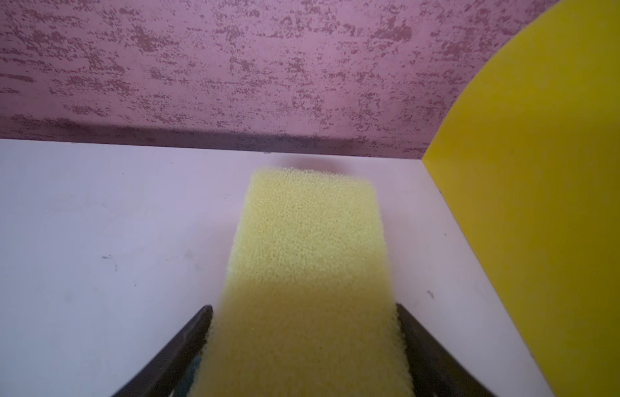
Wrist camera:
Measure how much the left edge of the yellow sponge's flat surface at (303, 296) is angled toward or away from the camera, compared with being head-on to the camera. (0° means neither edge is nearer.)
Toward the camera by 6°
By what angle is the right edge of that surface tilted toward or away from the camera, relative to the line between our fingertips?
Away from the camera by 4°
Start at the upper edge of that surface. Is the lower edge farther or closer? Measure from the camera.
Closer
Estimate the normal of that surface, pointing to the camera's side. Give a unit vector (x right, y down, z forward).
(0.11, -0.66, -0.74)
